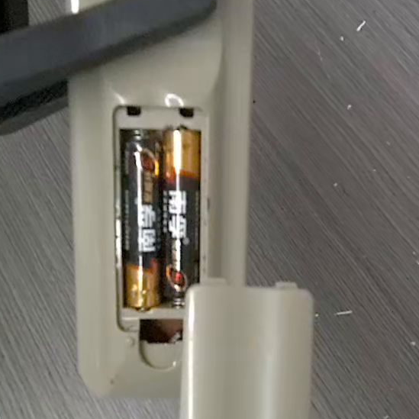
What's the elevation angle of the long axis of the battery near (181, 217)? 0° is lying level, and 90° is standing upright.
36 degrees
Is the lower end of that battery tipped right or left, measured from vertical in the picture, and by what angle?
0 degrees
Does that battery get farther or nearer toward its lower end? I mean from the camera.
farther
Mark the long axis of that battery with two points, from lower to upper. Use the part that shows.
(181, 305) and (180, 127)
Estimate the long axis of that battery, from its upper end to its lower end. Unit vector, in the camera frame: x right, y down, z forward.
[-0.01, 0.99, 0.17]
